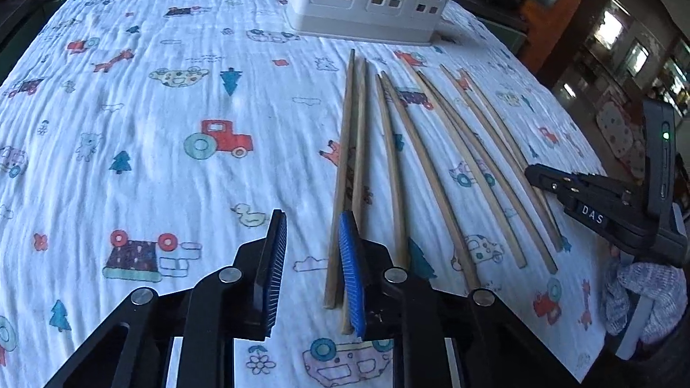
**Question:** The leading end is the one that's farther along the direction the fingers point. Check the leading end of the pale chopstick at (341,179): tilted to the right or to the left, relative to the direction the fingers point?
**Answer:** Right

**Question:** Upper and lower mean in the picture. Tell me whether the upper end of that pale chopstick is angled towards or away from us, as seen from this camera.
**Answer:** Away

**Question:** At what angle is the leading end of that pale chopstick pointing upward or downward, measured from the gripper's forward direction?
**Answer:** Up by 35 degrees

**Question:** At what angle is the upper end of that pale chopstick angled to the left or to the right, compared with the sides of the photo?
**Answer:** Right by 5 degrees

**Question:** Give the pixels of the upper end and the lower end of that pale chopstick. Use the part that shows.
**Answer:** (351,49) and (327,308)

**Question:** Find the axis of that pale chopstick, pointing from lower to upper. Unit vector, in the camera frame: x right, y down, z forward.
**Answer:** [0.07, -0.86, 0.51]

